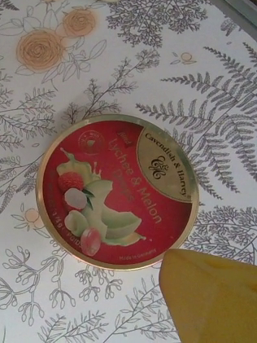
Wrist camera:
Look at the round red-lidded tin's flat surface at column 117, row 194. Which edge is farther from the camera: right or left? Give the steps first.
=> Normal (right, down, forward): x=0.22, y=-0.15, z=-0.96
Result: right
